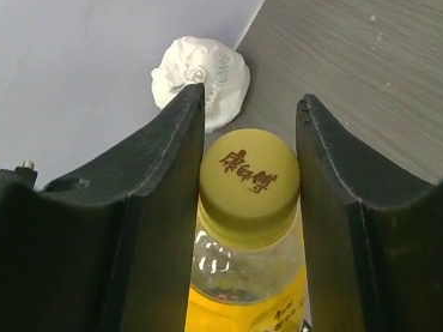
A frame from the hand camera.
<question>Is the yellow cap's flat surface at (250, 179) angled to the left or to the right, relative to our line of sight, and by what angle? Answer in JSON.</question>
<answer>{"direction": "none", "degrees": 0}</answer>
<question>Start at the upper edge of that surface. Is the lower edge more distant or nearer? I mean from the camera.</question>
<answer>Nearer.</answer>
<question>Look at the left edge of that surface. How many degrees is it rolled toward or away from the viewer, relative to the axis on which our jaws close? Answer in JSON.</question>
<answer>{"direction": "none", "degrees": 0}</answer>
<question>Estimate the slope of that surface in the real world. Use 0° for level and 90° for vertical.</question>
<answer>46°.</answer>
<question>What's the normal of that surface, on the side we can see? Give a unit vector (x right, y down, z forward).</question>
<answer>(-0.05, -0.48, -0.88)</answer>
